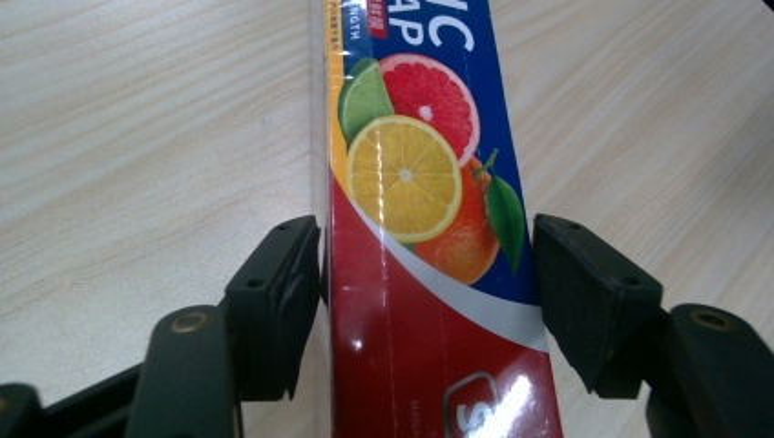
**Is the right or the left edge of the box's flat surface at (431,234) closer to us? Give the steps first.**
Normal (right, down, forward): (0.12, -0.33, -0.94)
Result: left

